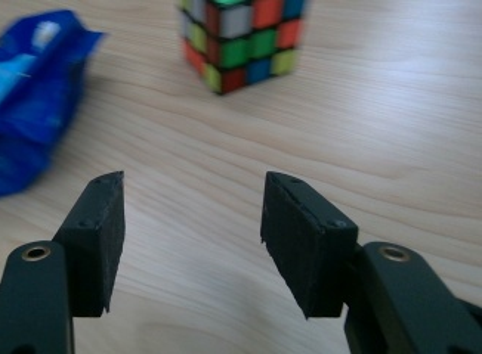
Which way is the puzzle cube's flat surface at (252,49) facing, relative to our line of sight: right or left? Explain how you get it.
Normal (right, down, forward): [0.49, 0.70, -0.53]
Result: Right
